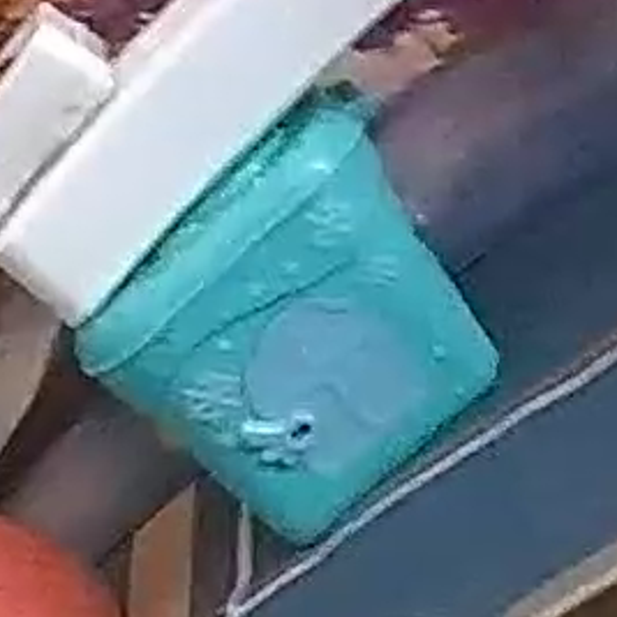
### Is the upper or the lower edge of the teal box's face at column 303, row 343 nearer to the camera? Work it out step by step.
Normal (right, down, forward): (0.21, 0.33, -0.92)
Result: Upper.

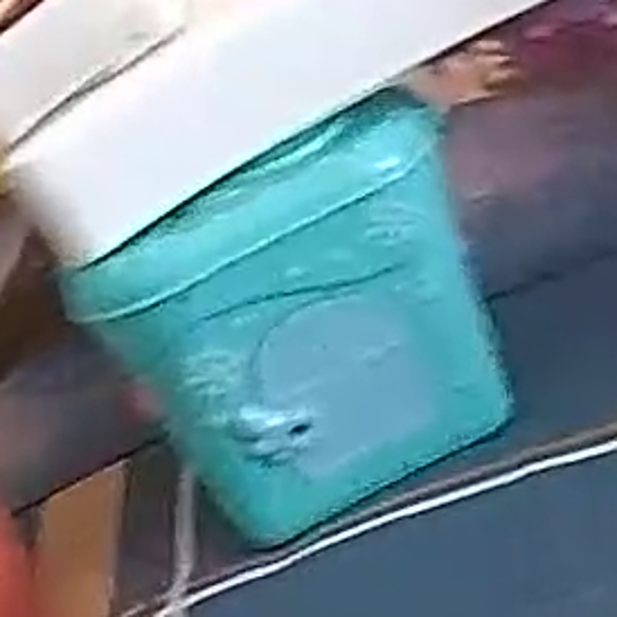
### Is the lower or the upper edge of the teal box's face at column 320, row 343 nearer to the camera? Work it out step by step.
Normal (right, down, forward): (0.27, 0.38, -0.88)
Result: Upper.

